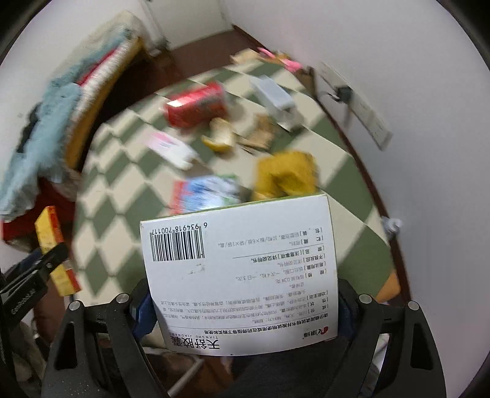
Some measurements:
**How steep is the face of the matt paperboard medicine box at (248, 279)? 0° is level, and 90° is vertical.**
16 deg

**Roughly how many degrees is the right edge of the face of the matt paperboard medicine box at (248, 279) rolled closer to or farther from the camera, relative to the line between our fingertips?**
4 deg closer to the camera

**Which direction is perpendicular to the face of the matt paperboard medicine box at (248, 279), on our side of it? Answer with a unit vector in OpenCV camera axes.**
[-0.06, -0.15, -0.99]

